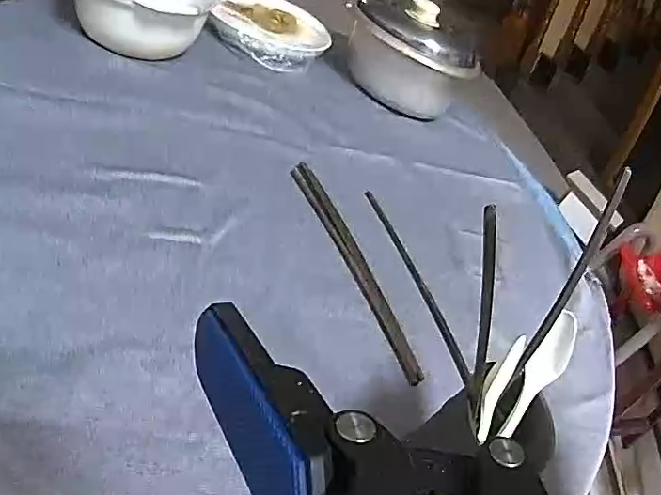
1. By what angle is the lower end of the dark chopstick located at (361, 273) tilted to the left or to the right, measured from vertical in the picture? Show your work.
Ends: lower (418, 384); upper (297, 165)
Result: To the right by 29 degrees.
